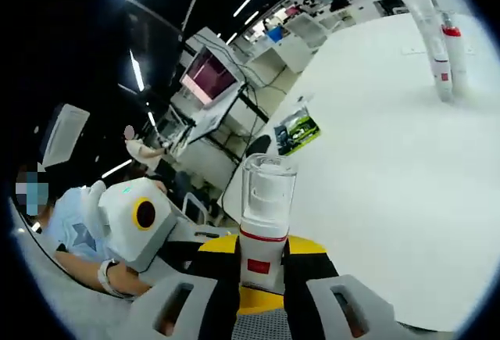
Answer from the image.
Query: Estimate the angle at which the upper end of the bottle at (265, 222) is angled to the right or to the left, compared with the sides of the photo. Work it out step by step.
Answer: Ends: upper (272, 154); lower (258, 289)
Result: 6 degrees to the right
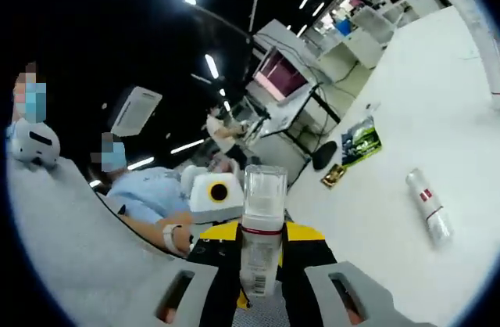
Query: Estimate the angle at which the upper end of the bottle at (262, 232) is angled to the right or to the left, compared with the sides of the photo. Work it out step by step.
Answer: Ends: upper (267, 165); lower (256, 296)
Result: 5 degrees to the right
